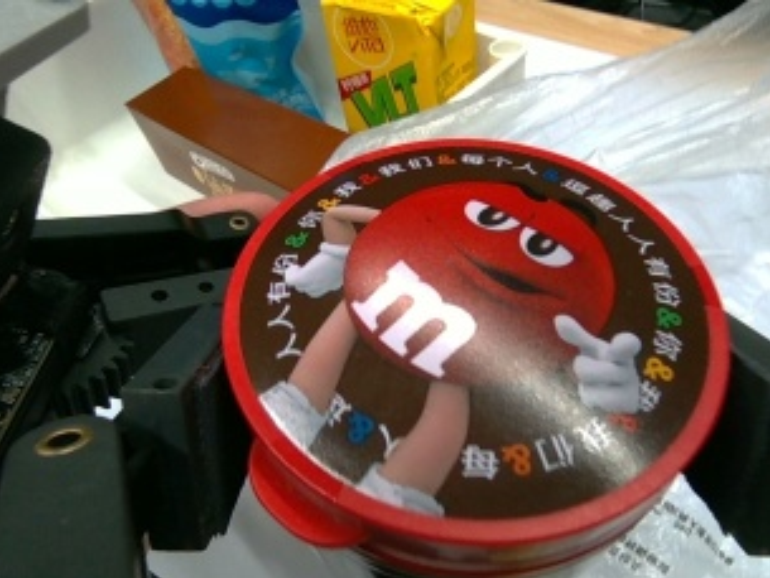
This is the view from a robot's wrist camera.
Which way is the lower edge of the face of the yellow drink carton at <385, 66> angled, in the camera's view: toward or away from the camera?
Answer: Away from the camera
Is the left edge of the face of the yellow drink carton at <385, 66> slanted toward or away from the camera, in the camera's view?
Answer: Away from the camera
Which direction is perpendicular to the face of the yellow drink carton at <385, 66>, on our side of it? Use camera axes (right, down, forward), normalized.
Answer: x=-0.59, y=0.66, z=-0.47
